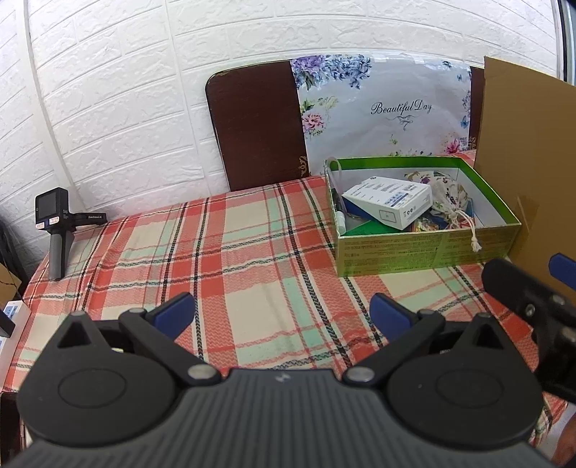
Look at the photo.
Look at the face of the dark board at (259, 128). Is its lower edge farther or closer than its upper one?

Farther

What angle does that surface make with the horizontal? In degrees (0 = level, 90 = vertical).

88°

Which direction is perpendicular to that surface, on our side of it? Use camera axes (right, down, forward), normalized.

[0.14, 0.57, -0.81]

